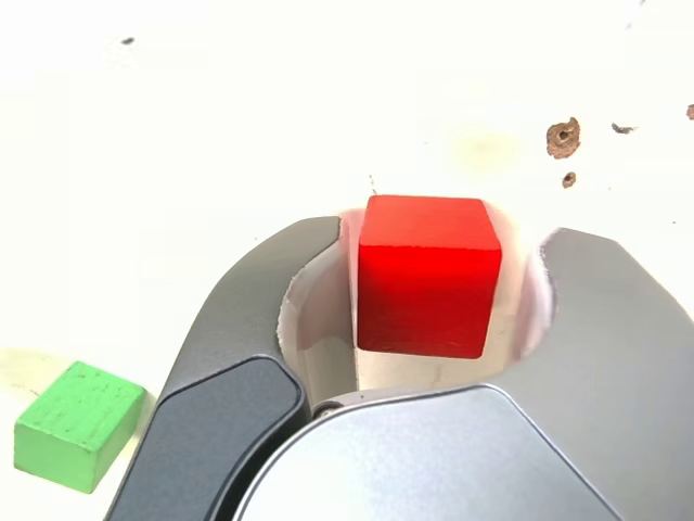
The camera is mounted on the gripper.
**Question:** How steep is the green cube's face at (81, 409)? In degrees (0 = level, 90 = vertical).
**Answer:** 90 degrees.

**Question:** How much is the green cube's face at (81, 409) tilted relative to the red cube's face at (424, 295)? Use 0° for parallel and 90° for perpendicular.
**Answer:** 81 degrees.

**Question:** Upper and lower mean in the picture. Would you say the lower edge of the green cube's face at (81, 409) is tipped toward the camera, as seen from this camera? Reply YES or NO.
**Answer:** YES

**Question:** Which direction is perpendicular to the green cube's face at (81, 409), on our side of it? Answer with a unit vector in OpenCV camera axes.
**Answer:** (0.40, -0.77, -0.49)

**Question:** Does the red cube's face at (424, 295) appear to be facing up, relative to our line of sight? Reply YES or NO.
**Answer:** NO

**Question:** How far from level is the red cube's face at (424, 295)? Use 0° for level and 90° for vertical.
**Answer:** 9 degrees.

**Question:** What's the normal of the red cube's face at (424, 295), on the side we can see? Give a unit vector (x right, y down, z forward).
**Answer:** (0.00, 0.39, -0.92)

